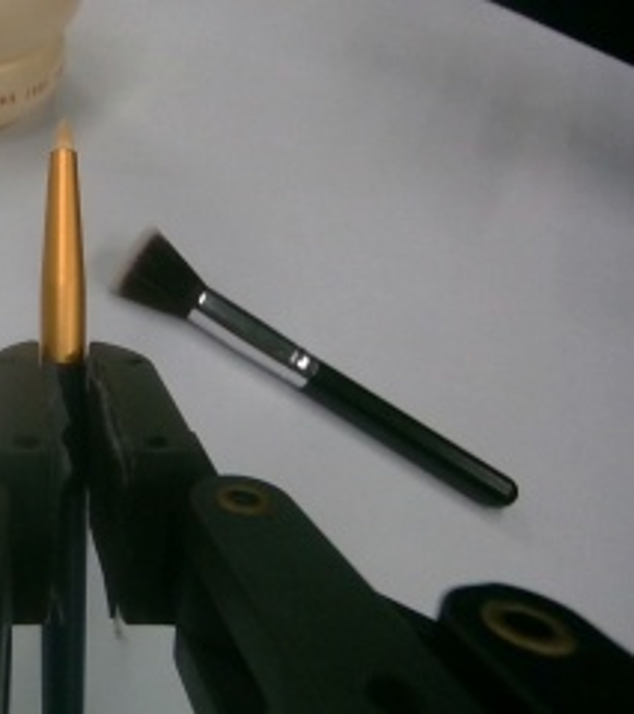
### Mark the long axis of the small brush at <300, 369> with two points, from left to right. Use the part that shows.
<131, 261> and <511, 503>

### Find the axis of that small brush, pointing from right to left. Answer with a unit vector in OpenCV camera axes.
x=-0.80, y=-0.56, z=-0.22

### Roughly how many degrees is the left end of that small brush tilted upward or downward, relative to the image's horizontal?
Upward by 32°.

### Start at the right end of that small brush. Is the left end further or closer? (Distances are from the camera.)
Closer.

